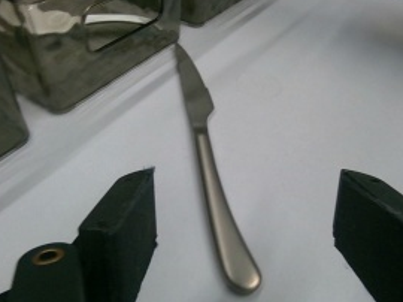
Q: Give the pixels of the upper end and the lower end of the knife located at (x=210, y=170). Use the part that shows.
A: (x=182, y=42) and (x=238, y=296)
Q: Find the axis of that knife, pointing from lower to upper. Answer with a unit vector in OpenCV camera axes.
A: [-0.15, -0.71, 0.69]
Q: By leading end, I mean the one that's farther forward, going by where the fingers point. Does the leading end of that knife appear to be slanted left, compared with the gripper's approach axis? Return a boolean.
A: true
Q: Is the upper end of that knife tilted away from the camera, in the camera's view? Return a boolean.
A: true
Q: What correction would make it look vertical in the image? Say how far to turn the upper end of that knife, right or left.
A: turn it 13° right
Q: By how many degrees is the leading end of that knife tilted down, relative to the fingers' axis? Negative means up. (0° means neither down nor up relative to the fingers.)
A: -32
